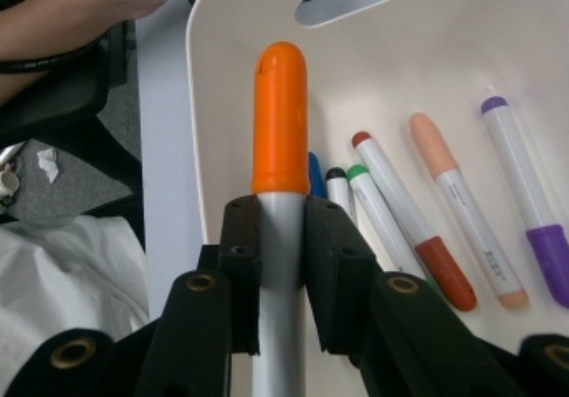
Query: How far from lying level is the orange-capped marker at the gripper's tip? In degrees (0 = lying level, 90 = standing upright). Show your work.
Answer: Ends: upper (280, 42); lower (281, 193)
Axis, lower to upper (right, down, forward): [-0.01, -0.98, 0.21]
Up: [-0.29, -0.18, -0.94]
Result: 1 degree
